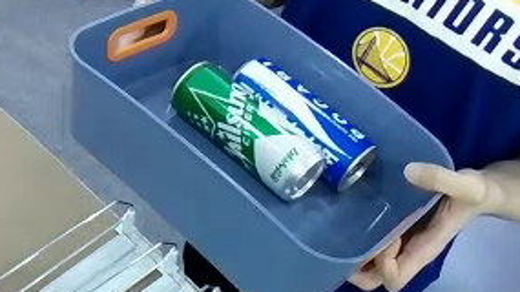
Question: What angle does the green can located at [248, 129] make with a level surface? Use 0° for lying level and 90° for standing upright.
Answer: 0°

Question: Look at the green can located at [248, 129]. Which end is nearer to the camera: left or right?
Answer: right

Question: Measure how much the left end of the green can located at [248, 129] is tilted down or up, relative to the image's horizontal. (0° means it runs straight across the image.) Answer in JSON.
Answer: {"direction": "up", "degrees": 39}

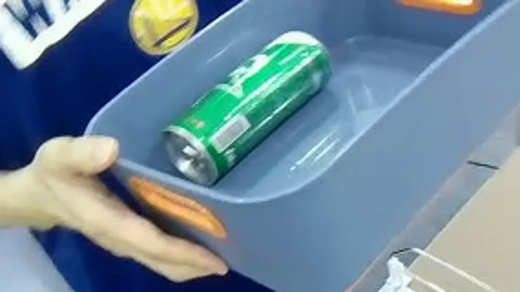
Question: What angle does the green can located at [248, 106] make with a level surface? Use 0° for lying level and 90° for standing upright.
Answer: 2°

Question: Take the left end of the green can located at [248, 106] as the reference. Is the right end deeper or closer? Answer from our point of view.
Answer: deeper

